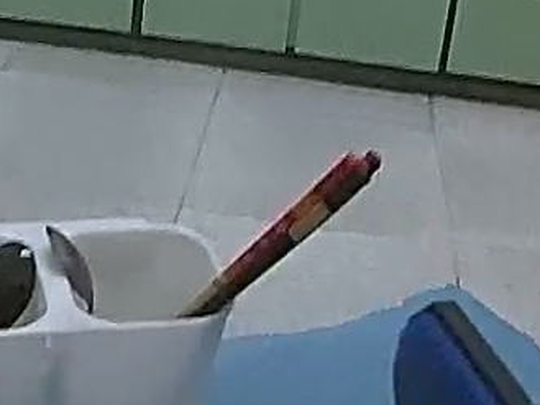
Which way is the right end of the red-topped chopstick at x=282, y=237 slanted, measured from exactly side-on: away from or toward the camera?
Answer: toward
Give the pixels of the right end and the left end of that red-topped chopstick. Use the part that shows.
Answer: x=375, y=150 and x=186, y=321
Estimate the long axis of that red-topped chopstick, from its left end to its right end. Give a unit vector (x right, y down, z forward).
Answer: [0.60, -0.57, -0.56]
